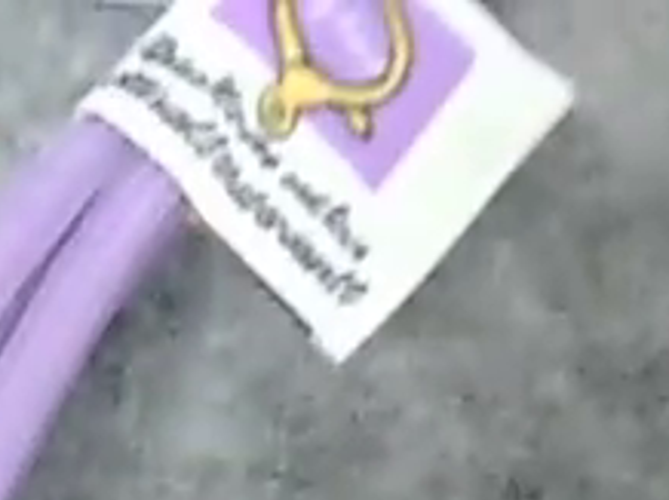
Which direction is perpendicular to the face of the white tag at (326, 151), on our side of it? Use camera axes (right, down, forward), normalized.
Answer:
(0.26, -0.39, -0.88)
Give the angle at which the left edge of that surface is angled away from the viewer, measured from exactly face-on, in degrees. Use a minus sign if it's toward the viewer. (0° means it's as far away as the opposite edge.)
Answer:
-16
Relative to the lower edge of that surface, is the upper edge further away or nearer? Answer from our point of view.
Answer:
Further away
